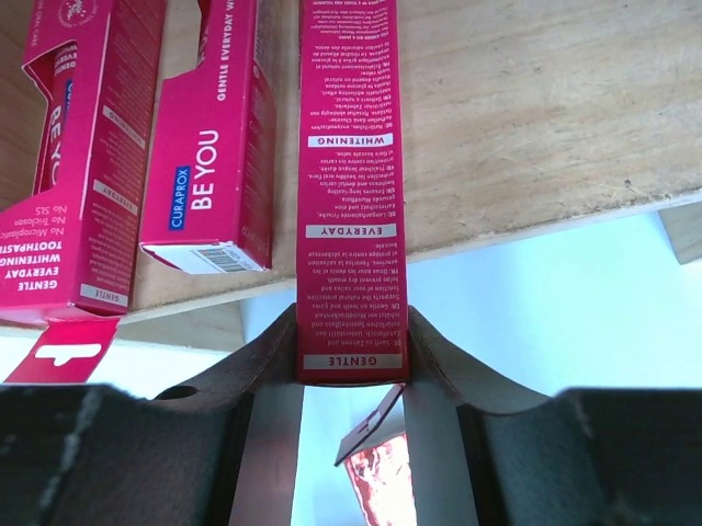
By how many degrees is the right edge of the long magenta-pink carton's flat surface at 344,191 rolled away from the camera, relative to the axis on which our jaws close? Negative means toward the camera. 0
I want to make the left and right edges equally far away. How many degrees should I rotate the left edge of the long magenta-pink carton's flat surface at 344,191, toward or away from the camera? Turn it toward the camera by 2 deg
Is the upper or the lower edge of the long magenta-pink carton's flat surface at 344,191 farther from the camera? The upper edge
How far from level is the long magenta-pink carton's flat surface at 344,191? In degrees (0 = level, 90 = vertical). 6 deg
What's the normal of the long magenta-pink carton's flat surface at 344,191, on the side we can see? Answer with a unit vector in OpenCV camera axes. x=-0.03, y=-0.23, z=-0.97
